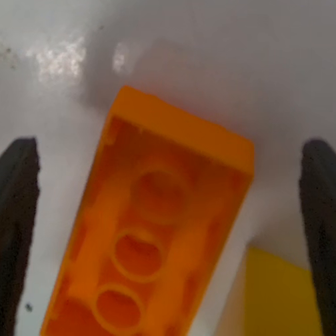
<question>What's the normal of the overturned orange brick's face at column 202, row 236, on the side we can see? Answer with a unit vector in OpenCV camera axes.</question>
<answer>x=-0.14, y=0.59, z=-0.79</answer>
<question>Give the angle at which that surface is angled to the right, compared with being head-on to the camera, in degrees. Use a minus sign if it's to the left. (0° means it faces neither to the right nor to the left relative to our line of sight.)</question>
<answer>-6</answer>
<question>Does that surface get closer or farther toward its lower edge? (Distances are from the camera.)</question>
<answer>farther</answer>
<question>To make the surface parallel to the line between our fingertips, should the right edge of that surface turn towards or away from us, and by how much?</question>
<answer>turn it 7° away from us</answer>
